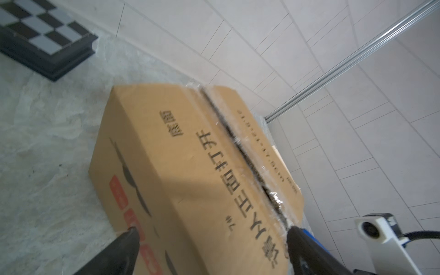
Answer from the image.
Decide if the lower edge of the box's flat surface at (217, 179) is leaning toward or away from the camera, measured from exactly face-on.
toward the camera

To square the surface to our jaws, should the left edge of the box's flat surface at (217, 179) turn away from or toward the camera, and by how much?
turn it 34 degrees away from the camera

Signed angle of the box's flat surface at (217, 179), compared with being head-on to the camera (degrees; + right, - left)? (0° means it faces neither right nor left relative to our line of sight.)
39

